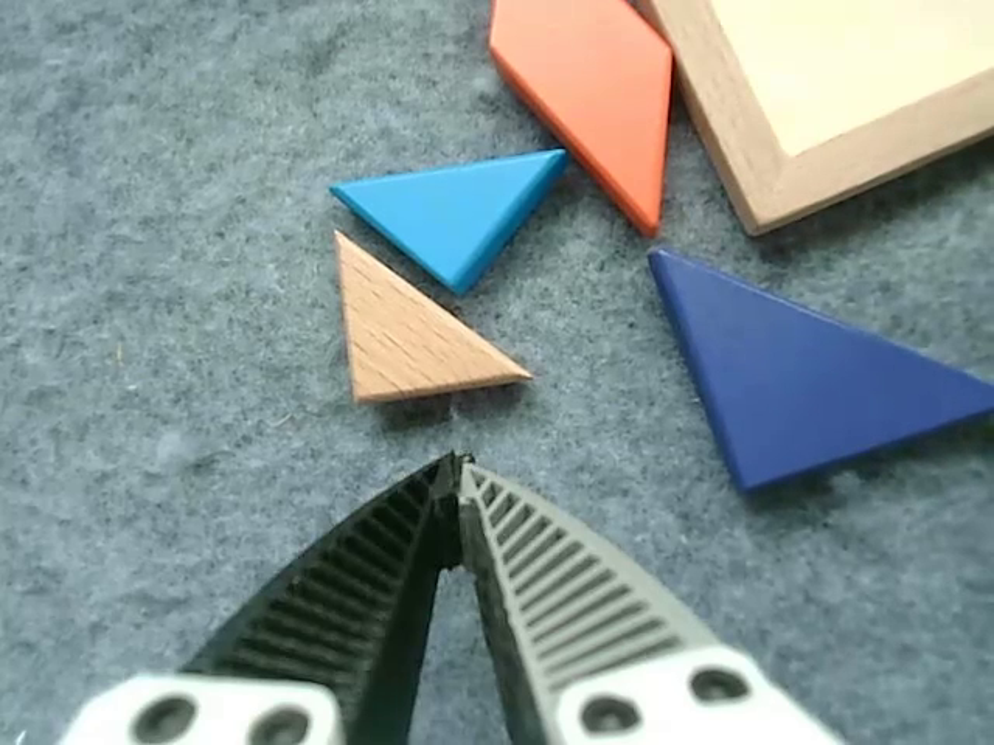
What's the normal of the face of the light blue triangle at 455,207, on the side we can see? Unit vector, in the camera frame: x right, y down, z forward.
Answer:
[-0.17, -0.09, -0.98]
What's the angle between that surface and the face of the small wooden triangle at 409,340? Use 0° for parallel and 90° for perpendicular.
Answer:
2°
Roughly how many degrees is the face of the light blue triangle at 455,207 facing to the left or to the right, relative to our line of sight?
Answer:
left by 14°
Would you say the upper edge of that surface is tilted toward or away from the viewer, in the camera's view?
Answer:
away
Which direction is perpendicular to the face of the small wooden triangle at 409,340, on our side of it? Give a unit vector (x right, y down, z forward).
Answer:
[-0.14, -0.09, -0.99]
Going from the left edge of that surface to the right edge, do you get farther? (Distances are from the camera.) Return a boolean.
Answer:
false
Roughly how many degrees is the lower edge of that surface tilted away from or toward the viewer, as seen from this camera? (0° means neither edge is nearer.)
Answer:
toward by 8°
